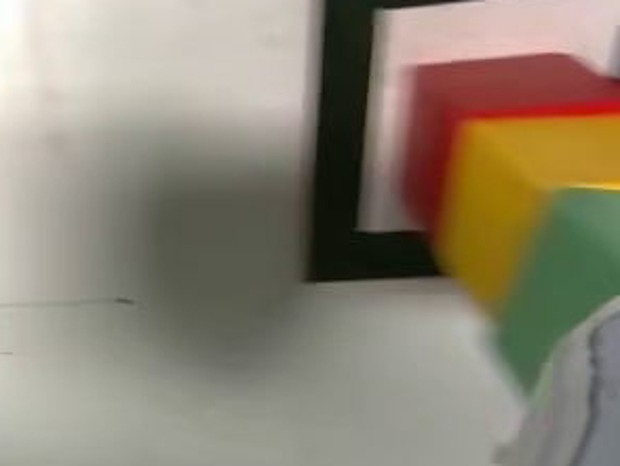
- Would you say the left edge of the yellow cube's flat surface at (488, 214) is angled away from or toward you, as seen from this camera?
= Away
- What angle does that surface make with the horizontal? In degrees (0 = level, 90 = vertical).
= 90°
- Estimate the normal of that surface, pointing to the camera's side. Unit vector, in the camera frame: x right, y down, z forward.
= (-0.98, 0.05, -0.20)
